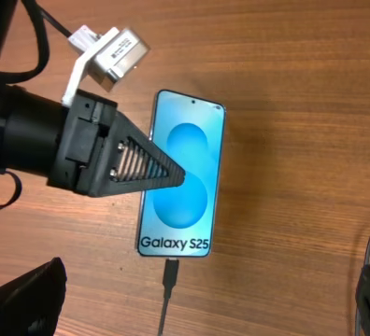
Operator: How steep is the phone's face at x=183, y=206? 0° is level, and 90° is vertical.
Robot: 32°.
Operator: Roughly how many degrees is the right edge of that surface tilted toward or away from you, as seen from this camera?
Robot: 10° away from me.
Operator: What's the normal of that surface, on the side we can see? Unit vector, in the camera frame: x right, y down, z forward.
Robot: [0.17, 0.00, -0.99]
